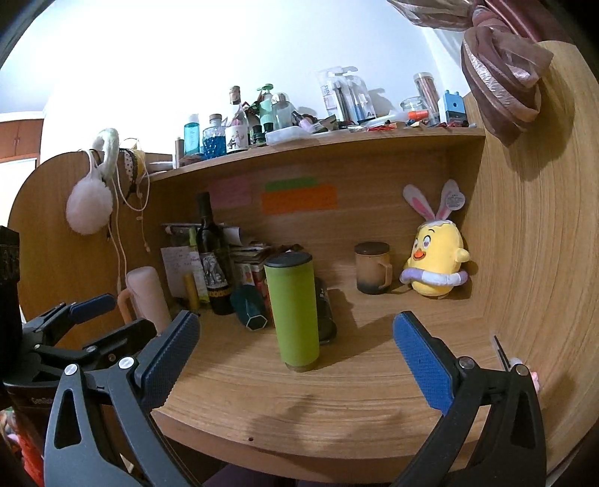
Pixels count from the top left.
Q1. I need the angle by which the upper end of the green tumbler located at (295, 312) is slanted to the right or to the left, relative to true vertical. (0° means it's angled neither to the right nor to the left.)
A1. Right by 1°

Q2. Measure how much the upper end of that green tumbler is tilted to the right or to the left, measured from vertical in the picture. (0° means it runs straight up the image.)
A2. Left by 6°

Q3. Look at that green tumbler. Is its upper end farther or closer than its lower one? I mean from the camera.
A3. Closer

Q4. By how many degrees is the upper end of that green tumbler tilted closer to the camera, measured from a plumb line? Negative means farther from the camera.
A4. 1

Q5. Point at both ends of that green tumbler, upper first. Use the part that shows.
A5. (288, 251) and (302, 371)

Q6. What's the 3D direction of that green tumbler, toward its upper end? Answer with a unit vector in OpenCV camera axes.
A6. (-0.09, -0.97, -0.23)

